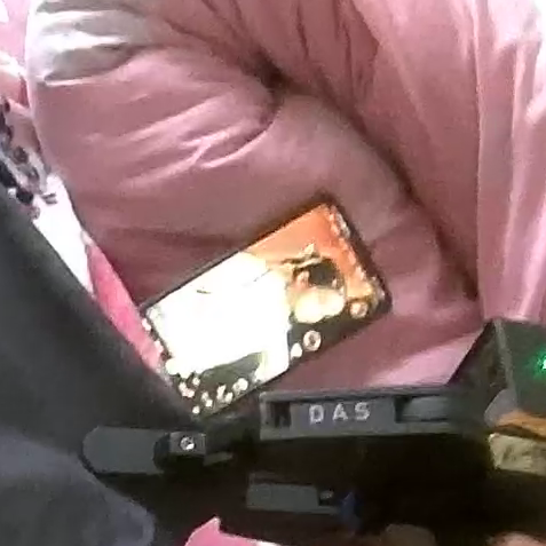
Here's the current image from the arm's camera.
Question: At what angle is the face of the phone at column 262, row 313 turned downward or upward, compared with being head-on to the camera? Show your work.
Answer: Normal (right, down, forward): (0.28, -0.10, -0.96)
Result: 3 deg upward

